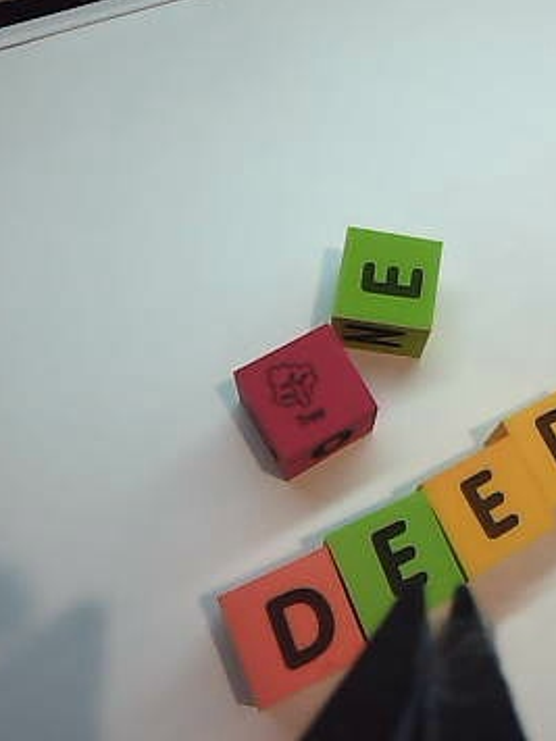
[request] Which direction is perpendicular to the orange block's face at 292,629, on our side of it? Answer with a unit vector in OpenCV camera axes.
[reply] [-0.03, -0.28, -0.96]
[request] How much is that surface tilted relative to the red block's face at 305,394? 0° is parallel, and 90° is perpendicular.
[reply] 1°
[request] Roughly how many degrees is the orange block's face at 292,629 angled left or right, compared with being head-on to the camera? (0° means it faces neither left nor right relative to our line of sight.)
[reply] 1° left
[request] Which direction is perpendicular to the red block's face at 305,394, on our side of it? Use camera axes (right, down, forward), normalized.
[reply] [-0.04, -0.26, -0.96]
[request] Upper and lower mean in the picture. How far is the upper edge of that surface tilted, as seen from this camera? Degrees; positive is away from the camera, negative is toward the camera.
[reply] 14
